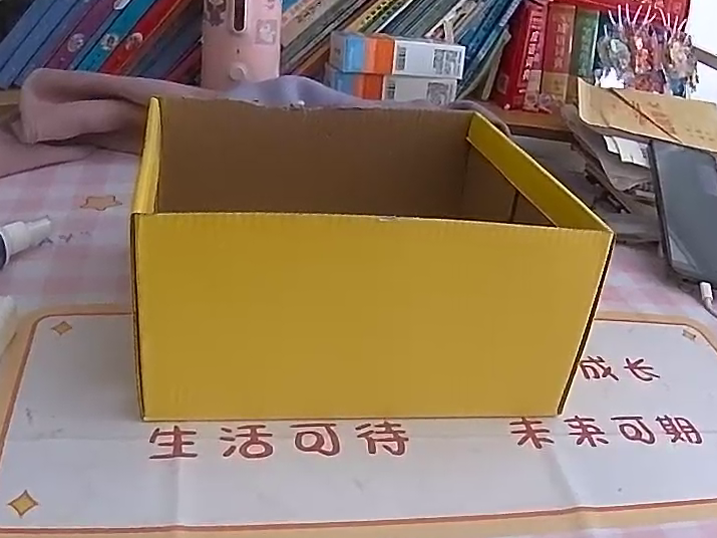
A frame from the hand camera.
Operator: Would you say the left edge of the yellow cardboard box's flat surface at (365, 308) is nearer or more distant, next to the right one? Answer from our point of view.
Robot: nearer
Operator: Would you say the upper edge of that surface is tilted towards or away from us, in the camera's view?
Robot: towards
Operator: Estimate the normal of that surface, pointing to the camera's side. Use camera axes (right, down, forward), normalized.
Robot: [0.20, 0.48, -0.85]
